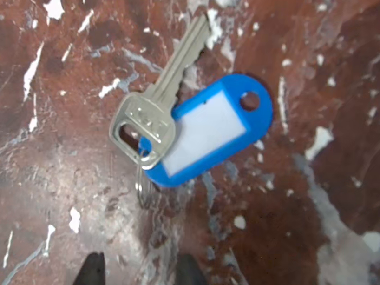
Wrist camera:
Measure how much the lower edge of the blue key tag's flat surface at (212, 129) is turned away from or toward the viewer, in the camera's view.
away from the viewer by 4°

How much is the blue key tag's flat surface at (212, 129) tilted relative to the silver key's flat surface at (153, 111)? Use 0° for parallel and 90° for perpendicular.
10°

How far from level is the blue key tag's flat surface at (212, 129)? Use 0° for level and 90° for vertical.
2°

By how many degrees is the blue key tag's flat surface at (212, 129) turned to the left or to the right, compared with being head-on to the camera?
to the left by 5°

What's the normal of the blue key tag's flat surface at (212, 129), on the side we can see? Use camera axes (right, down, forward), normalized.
[-0.15, 0.10, -0.98]

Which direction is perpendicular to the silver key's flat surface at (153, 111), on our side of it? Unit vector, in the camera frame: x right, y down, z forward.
[-0.26, -0.02, -0.96]

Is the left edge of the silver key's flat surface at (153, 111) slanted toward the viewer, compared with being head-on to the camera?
no

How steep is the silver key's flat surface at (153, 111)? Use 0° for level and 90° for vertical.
9°

